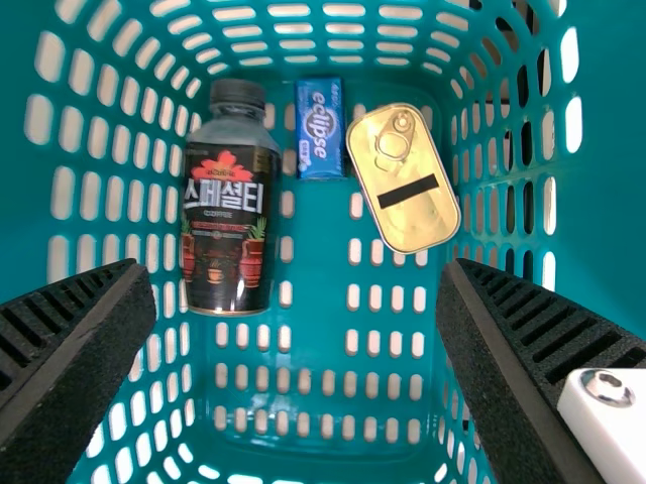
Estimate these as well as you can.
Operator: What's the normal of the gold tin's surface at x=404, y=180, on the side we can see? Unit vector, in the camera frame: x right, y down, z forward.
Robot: x=-0.06, y=0.04, z=-1.00
